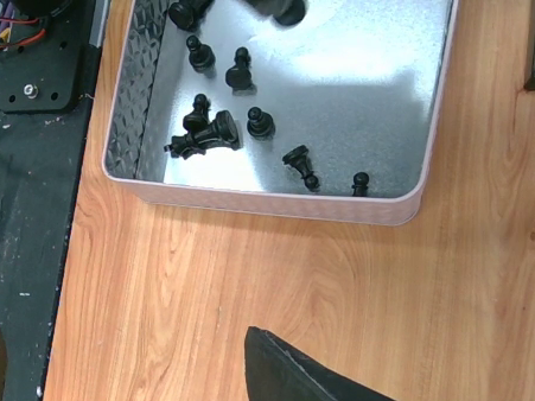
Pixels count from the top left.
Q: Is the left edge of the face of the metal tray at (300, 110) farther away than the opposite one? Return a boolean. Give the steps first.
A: Normal (right, down, forward): x=-0.19, y=-0.25, z=-0.95
Result: True
